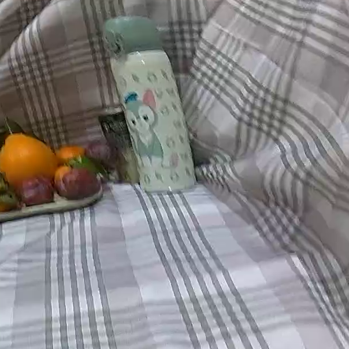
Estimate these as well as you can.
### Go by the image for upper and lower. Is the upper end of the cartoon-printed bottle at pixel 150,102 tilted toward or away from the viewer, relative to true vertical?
Away.

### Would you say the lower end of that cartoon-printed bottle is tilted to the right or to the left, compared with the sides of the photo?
Right.

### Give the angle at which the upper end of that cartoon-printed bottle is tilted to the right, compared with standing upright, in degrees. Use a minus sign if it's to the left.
-4

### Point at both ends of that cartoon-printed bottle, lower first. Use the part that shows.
170,190 and 123,16

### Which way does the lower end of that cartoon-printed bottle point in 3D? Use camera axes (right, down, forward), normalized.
x=0.14, y=0.97, z=0.19

